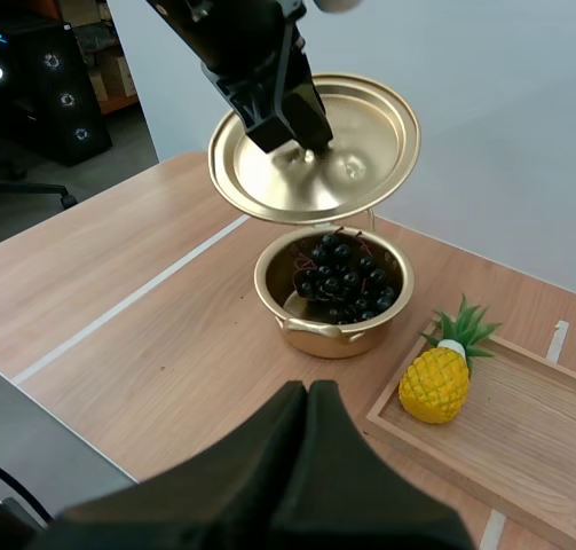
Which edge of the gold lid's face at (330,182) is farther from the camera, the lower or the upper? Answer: The upper edge.
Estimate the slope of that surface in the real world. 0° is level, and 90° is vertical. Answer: 22 deg.
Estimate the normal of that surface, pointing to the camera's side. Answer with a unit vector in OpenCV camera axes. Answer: (-0.11, -0.45, -0.89)
